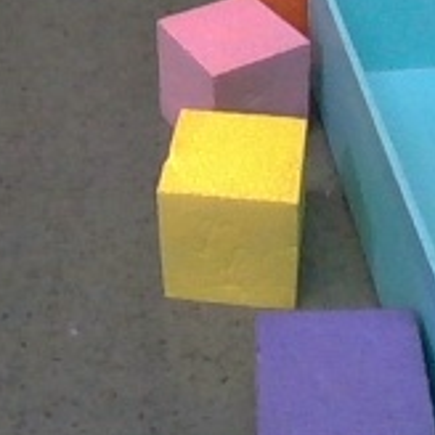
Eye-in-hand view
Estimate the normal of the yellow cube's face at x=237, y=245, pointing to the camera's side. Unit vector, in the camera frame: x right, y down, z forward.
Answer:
x=-0.15, y=0.67, z=-0.72
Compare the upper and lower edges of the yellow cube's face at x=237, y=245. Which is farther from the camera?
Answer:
the lower edge
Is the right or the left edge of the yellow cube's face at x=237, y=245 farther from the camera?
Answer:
the left edge
